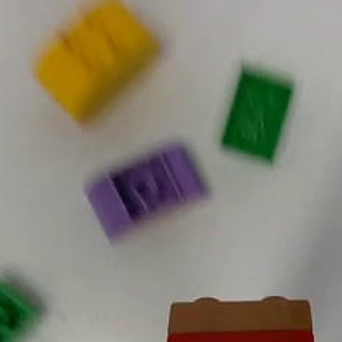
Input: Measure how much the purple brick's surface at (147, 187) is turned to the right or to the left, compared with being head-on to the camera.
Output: left by 2°
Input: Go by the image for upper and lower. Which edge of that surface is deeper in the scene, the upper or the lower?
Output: upper
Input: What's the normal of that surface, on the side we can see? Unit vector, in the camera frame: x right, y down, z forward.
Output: x=0.00, y=-0.27, z=-0.96
